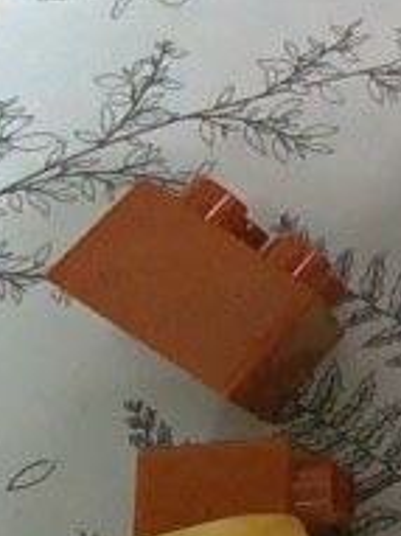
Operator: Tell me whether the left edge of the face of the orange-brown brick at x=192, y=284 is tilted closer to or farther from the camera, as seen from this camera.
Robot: farther
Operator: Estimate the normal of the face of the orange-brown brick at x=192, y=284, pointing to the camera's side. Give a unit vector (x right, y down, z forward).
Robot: (-0.24, -0.24, -0.94)
